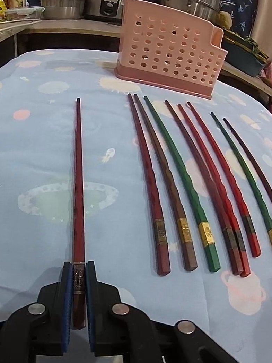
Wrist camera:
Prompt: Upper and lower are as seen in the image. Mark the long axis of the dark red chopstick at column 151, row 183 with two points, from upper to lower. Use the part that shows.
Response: column 128, row 93 and column 164, row 275

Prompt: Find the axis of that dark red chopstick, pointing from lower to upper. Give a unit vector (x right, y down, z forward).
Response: x=-0.10, y=-0.76, z=0.65

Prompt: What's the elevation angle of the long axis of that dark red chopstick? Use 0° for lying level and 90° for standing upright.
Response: 0 deg.

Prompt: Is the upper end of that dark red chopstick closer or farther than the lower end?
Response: Farther.

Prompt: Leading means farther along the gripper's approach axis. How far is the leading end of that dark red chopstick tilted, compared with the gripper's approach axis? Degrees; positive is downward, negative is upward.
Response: -42

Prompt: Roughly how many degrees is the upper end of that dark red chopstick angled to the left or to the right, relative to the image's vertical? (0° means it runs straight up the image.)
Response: 11 deg left.

